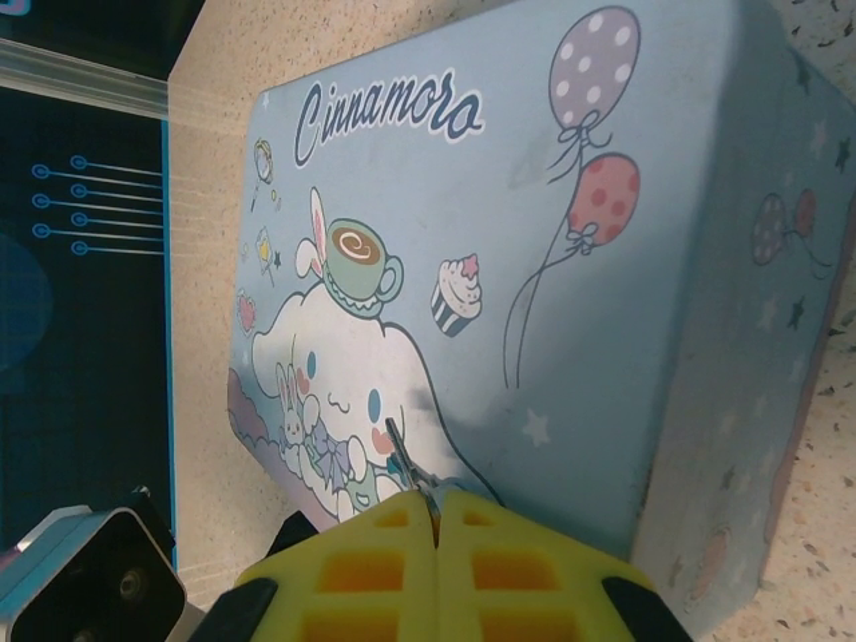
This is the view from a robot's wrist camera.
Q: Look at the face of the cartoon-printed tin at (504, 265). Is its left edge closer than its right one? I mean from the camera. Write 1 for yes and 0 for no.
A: 0
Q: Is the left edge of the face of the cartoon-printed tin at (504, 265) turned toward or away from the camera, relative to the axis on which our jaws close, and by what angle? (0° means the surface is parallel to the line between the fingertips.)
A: Away by 51°
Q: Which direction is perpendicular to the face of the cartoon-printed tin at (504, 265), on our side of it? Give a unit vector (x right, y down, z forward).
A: (-0.78, 0.00, -0.62)
